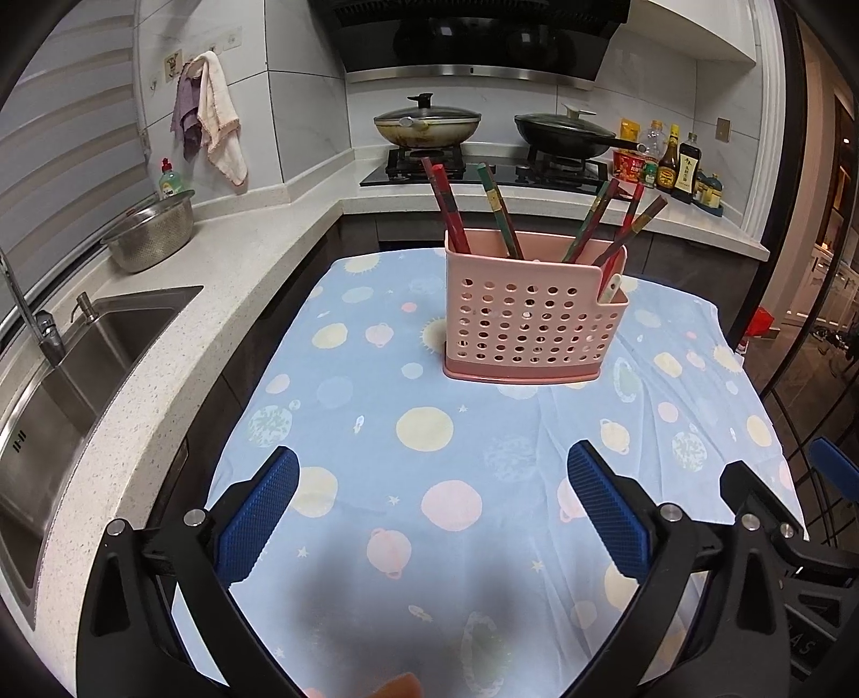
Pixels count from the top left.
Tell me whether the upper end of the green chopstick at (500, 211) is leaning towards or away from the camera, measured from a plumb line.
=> towards
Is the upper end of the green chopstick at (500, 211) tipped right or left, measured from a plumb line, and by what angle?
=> left by 21°
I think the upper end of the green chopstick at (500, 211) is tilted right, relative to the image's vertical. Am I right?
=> no
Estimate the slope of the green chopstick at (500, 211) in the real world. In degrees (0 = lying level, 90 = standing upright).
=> 61°
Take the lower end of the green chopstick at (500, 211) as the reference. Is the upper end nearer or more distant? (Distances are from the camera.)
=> nearer
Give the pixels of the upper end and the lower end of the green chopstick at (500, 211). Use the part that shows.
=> (480, 163) and (517, 260)
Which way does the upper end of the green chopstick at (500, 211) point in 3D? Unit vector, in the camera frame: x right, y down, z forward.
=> [-0.42, -0.45, -0.79]
